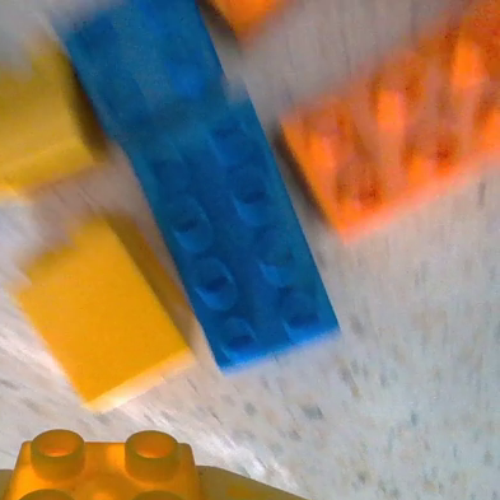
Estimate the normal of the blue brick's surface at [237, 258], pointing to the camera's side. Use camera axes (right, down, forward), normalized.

[0.10, 0.11, -0.99]

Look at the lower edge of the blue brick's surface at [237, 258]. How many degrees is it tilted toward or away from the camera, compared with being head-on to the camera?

Away by 7 degrees

